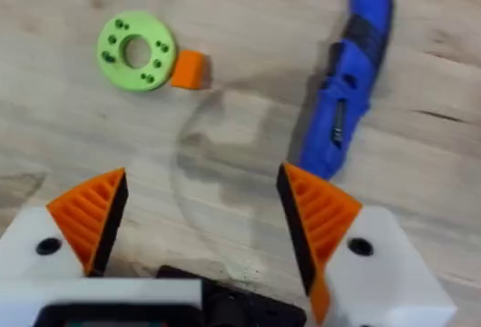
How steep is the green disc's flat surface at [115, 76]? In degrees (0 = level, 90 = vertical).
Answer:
1°.
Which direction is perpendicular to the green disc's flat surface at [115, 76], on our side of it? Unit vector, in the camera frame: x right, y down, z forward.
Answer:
[0.03, 0.19, -0.98]
